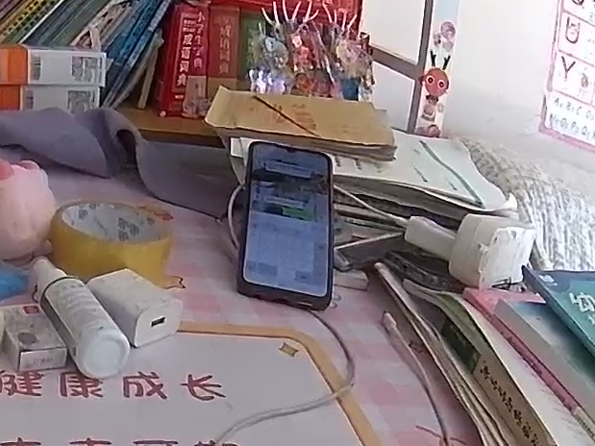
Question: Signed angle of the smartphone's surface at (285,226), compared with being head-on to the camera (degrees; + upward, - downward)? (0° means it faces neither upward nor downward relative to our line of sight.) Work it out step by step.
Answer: Normal (right, down, forward): [0.18, -0.63, -0.76]
Result: 39

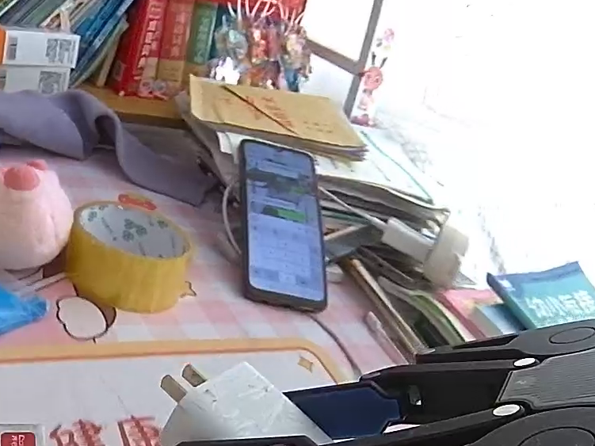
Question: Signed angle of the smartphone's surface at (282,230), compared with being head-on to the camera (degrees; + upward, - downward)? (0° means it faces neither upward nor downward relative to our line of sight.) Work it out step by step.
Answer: Normal (right, down, forward): [0.40, -0.52, -0.75]
Result: 33

